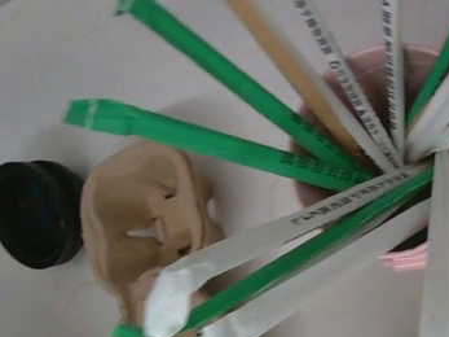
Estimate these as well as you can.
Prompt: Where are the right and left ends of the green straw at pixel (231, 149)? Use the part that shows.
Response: (365, 187) and (68, 103)

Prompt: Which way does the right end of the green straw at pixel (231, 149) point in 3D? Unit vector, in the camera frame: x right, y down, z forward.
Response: (0.94, 0.24, 0.23)

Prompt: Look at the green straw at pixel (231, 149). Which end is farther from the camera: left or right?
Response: Right

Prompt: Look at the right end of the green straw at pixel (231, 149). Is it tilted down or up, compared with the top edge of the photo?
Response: Down

